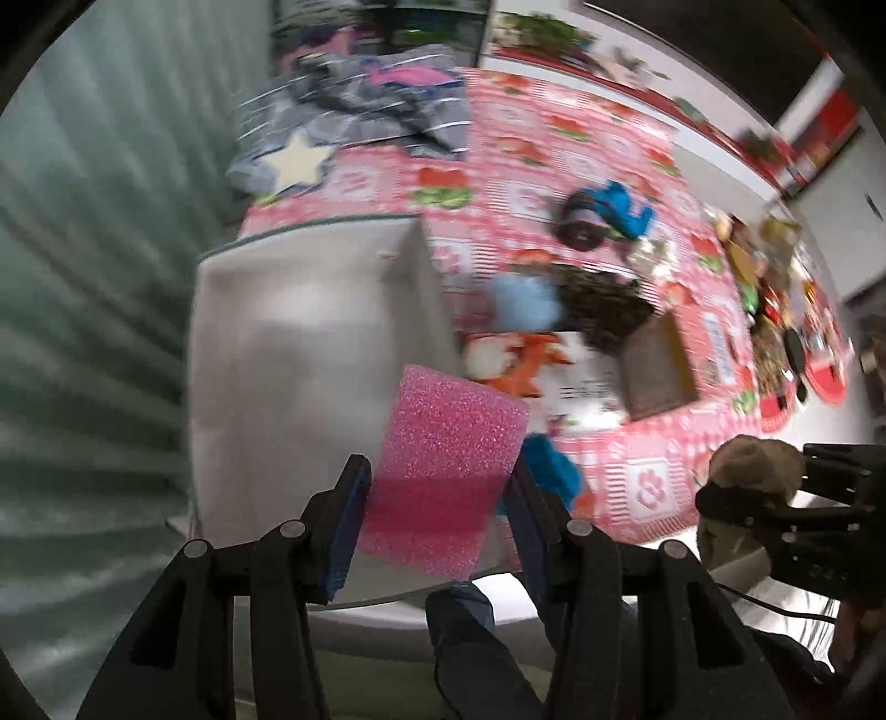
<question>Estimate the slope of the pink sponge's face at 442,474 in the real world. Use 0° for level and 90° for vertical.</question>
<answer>13°</answer>
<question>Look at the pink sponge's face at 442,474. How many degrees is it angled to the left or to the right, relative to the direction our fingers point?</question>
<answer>7° left</answer>
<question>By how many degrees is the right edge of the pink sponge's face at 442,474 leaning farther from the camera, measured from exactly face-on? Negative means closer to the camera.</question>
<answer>-4</answer>
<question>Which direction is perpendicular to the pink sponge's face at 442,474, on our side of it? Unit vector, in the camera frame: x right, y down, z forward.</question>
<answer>(-0.07, -0.21, -0.98)</answer>
